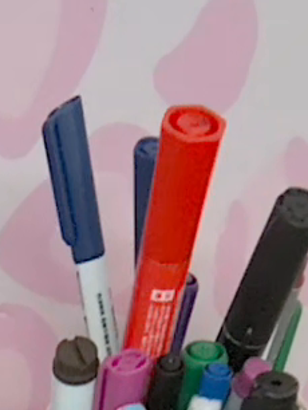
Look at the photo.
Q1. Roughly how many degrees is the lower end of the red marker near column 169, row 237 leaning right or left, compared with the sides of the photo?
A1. left by 11 degrees

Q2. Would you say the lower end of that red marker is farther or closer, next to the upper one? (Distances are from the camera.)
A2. farther

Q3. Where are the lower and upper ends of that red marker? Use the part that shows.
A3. column 145, row 354 and column 195, row 105

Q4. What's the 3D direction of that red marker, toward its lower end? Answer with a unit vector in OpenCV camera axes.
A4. x=-0.15, y=0.88, z=0.45

